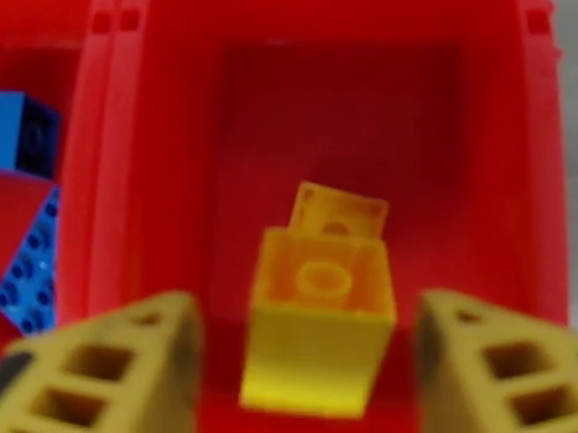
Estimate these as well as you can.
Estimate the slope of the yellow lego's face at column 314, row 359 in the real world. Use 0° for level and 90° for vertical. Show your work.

Normal (right, down, forward): [-0.10, 0.43, -0.90]
Up: [-0.14, -0.05, -0.99]
Result: 29 degrees.

